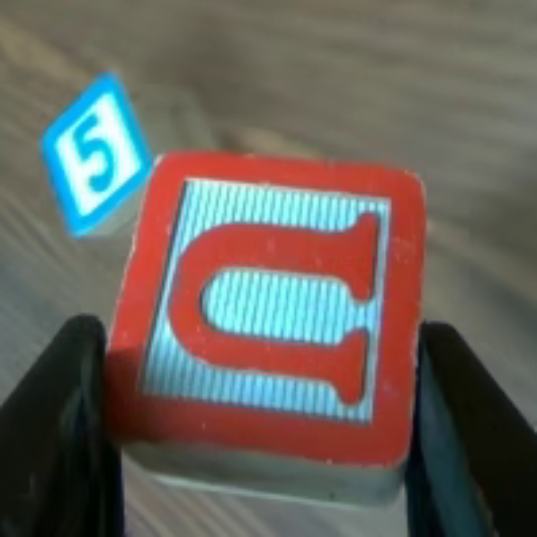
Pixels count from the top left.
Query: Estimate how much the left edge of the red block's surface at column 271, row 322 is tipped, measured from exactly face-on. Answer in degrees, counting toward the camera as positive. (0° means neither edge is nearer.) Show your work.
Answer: Normal (right, down, forward): [-0.13, -0.35, -0.93]
Result: -7
